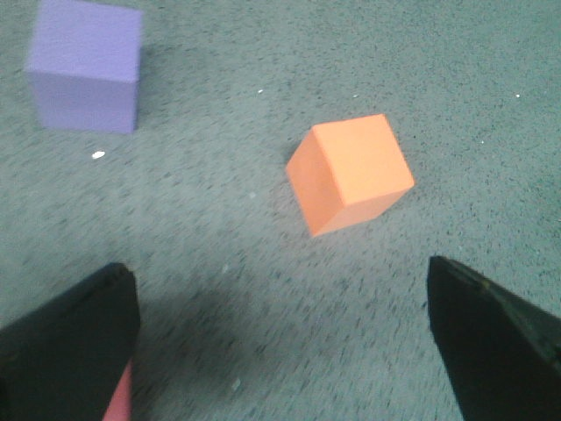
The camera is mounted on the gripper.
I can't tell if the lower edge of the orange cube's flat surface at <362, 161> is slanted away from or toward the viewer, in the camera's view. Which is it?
Toward
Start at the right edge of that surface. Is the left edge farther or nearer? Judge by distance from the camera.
Nearer
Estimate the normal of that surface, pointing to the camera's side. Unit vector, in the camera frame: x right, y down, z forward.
[0.30, -0.38, -0.87]
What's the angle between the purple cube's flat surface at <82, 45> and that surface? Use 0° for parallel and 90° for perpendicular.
1 degree
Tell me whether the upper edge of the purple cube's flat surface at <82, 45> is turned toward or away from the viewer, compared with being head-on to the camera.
Away
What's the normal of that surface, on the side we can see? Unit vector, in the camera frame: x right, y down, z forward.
[0.29, -0.38, -0.88]
